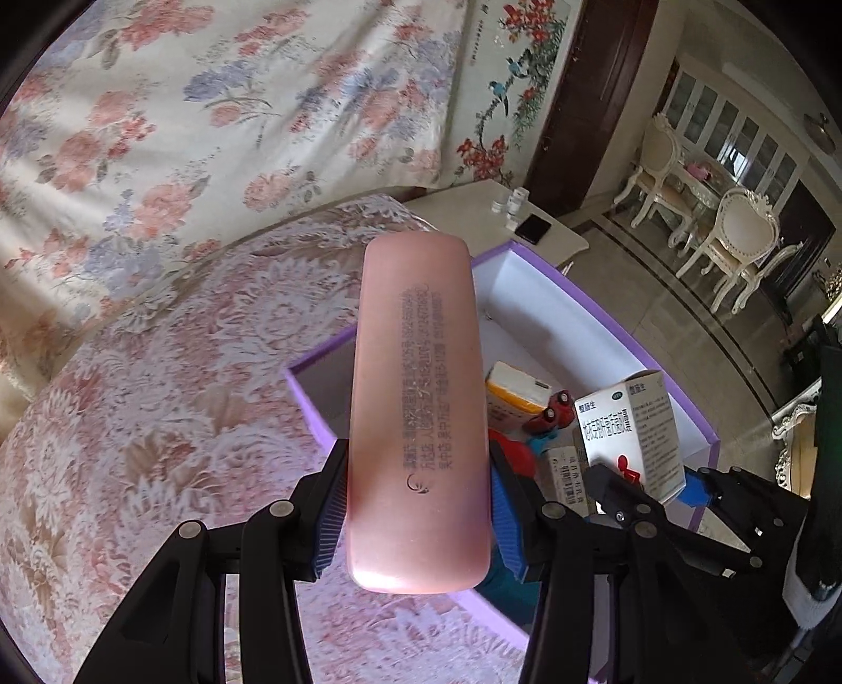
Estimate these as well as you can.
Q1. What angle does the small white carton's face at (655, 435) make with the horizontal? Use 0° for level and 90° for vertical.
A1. 15°

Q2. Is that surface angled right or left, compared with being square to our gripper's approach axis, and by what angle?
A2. 14° right

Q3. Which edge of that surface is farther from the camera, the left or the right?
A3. right

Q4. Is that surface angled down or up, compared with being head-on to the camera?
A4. up

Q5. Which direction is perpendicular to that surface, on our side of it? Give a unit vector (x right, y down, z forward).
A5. (0.23, -0.37, -0.90)

